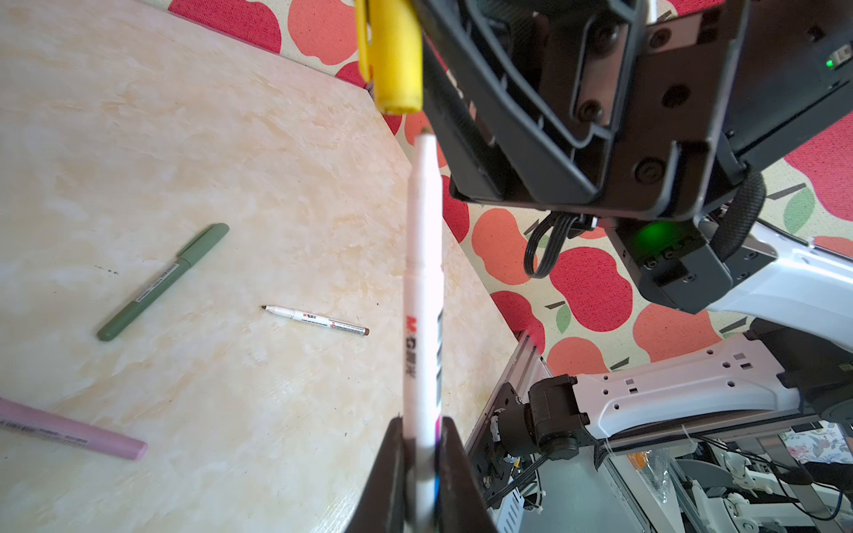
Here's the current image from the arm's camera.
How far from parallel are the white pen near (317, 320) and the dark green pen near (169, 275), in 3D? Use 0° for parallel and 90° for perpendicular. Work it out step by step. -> Ends: right (369, 332); left (261, 306)
Axis, left to right (right, down, forward): x=0.71, y=0.31, z=0.63
Other ends: right (224, 222); left (102, 340)
Other axis, left to right: x=0.13, y=-0.67, z=0.73
Result: 70 degrees
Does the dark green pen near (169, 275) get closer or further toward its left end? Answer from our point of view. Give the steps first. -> Ends: left (102, 340); right (224, 222)
Axis, right to left (right, down, forward): x=-0.13, y=0.67, z=-0.73
Result: closer
